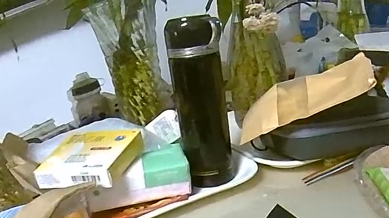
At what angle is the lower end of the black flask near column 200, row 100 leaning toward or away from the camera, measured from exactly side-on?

away from the camera by 13 deg

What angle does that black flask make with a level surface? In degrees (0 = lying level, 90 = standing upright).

88 deg

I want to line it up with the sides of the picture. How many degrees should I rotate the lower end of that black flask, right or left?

turn it left by 8 deg

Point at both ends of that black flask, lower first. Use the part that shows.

column 212, row 186 and column 188, row 16

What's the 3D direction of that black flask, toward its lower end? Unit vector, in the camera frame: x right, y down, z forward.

(0.15, 0.96, 0.24)

